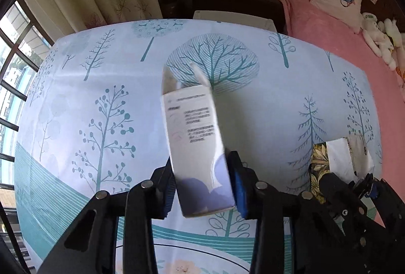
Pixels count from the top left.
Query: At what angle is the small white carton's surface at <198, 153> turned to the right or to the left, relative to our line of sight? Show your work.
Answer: Normal (right, down, forward): x=-0.01, y=-0.14, z=-0.99
Result: 2 degrees to the left.
